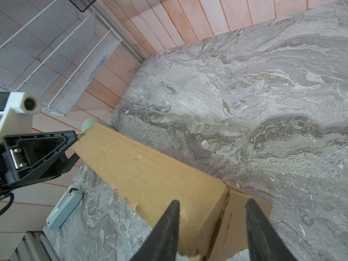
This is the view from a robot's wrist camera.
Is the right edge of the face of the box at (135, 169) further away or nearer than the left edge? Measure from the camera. Nearer.
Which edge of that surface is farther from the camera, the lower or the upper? The upper edge.
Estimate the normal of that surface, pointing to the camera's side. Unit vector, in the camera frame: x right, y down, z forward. (-0.44, -0.72, -0.53)
